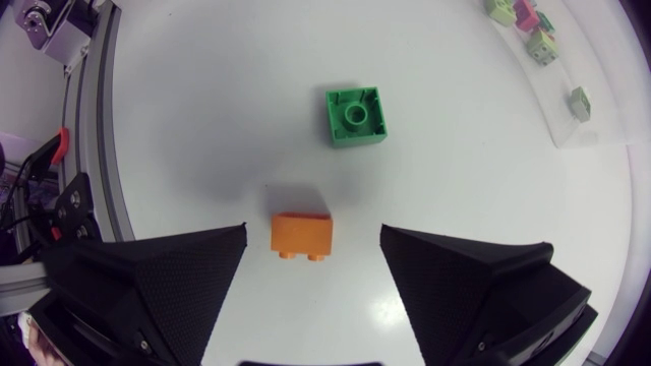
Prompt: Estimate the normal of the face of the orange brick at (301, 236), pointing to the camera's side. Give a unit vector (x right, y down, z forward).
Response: x=0.01, y=-0.03, z=-1.00

